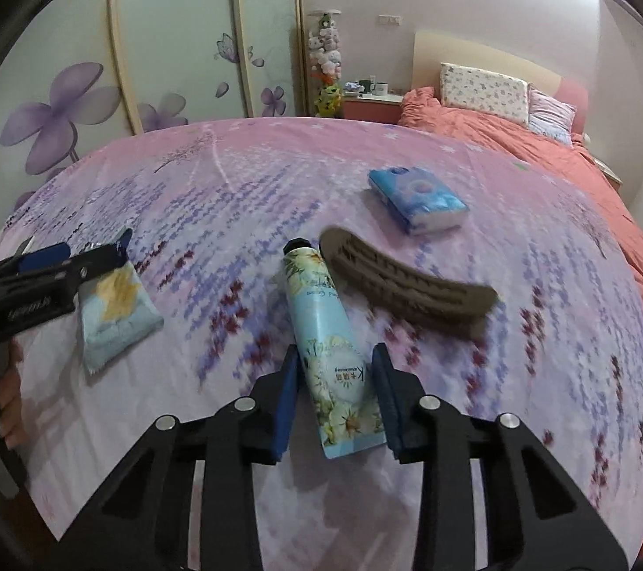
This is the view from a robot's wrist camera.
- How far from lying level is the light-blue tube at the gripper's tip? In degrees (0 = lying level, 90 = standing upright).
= 4 degrees
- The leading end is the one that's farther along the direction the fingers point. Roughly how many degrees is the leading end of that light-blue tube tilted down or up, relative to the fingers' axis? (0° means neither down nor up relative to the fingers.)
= 40 degrees up
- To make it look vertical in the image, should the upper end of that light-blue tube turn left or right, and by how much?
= Turn it 17 degrees right
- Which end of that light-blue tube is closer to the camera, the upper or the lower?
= Lower
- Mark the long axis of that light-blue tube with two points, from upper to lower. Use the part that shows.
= x=296, y=239 and x=361, y=450
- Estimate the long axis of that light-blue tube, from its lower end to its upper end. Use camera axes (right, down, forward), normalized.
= [-0.25, -0.78, 0.57]
